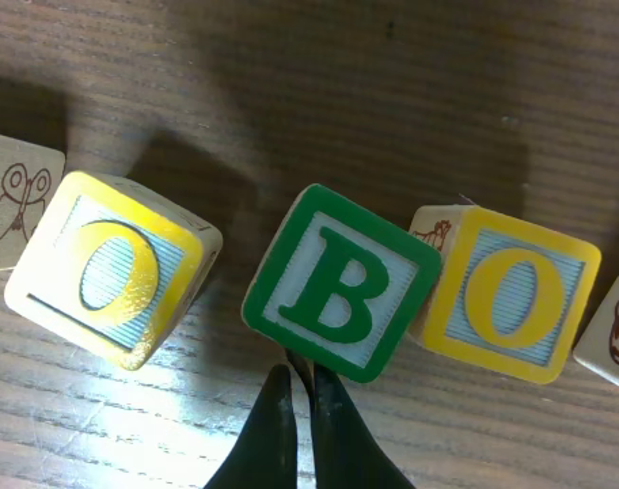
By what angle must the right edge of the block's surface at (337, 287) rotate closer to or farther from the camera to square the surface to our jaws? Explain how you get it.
Normal (right, down, forward): x=0.17, y=0.00, z=-0.99
Line between the fingertips: x=1.00, y=0.01, z=0.03
Result: Turn it closer to the camera by 8°.
